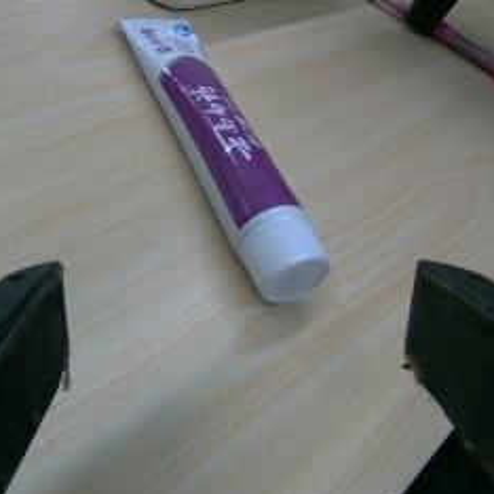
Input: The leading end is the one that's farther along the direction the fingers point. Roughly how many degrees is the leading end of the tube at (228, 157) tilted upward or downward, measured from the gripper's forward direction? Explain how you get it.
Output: Ends: upper (142, 6); lower (305, 294)
Axis, lower to upper (right, down, forward): x=-0.38, y=-0.75, z=0.55
Fingers: x=-0.09, y=-0.29, z=0.95
Result: 35° upward
